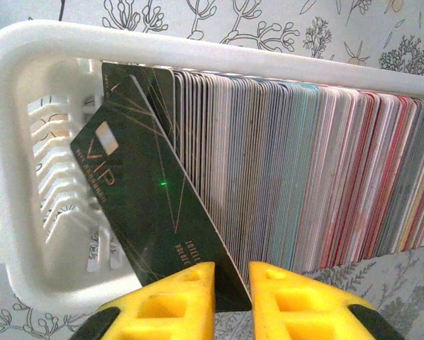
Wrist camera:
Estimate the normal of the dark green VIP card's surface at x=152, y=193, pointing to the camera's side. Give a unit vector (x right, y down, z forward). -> (-0.18, 0.28, -0.94)
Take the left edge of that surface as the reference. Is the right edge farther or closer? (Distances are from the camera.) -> closer
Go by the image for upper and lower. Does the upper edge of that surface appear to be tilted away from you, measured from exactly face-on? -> no
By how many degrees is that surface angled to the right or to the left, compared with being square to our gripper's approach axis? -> left by 8°
